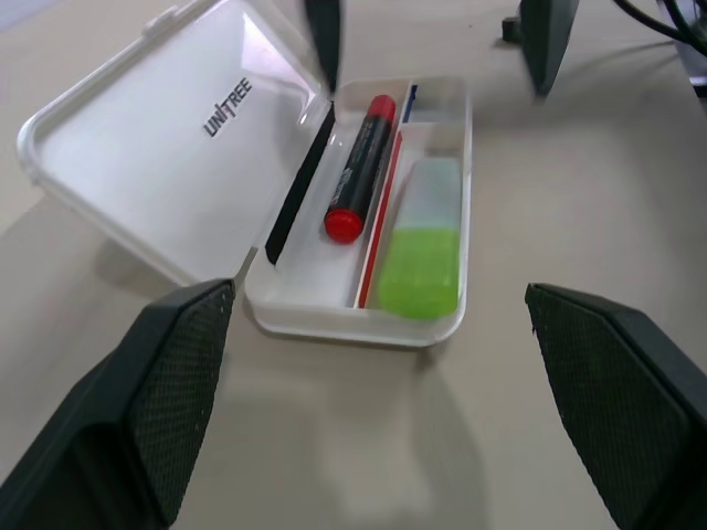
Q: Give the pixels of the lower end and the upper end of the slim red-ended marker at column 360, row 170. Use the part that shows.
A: column 336, row 241 and column 386, row 95
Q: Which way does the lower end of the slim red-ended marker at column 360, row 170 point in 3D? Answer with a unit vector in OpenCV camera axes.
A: x=-0.20, y=0.72, z=-0.67
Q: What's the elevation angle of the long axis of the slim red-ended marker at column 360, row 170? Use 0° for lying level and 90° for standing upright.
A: 2°.
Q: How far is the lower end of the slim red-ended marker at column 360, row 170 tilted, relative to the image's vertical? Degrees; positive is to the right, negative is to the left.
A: -19
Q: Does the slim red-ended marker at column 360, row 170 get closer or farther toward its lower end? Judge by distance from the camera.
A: Closer.
